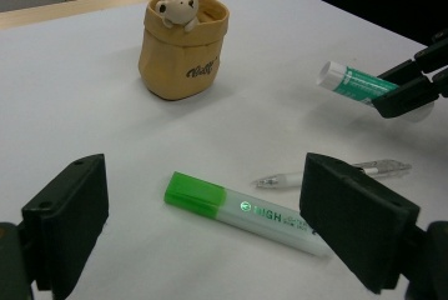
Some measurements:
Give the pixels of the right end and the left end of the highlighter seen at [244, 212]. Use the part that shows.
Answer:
[333, 244] and [167, 185]
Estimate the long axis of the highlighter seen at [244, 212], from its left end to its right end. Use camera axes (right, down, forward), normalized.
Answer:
x=0.95, y=0.31, z=-0.01
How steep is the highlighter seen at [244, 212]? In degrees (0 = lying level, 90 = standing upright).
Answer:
1°
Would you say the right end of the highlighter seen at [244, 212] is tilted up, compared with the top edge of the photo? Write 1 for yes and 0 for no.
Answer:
0
